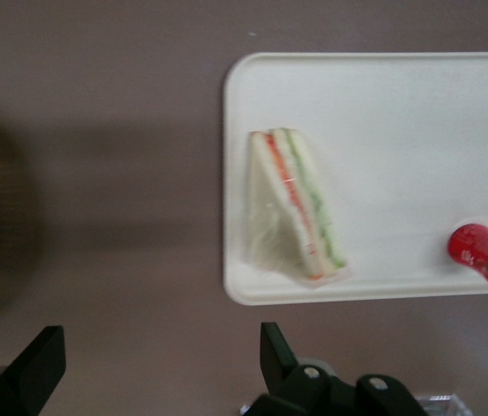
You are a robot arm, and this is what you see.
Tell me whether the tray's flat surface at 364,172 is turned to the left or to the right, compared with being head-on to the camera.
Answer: right
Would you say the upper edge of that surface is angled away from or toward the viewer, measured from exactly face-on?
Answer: toward
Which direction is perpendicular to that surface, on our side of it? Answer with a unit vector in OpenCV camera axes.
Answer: [0.16, 0.30, -0.94]
